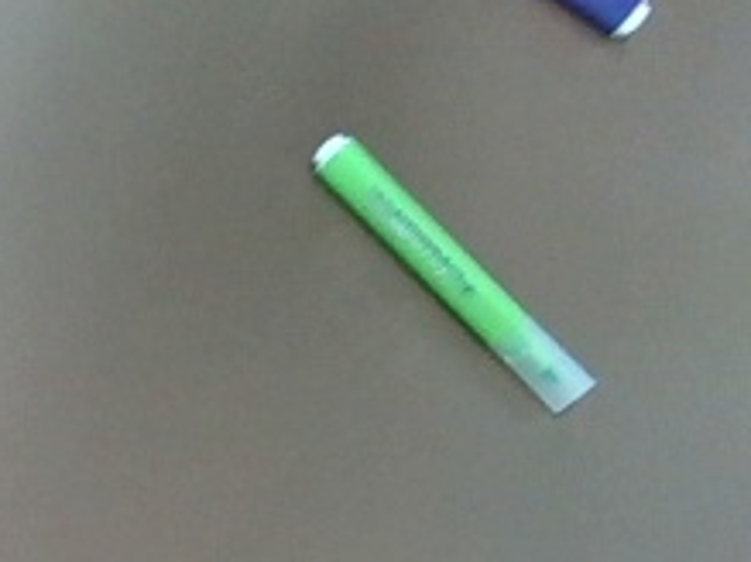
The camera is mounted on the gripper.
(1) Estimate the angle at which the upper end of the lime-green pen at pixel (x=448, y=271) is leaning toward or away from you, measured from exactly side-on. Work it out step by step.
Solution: Ends: upper (x=324, y=145); lower (x=576, y=400)
Axis, lower to upper (right, down, forward): (-0.68, -0.74, 0.03)
Result: 0°.
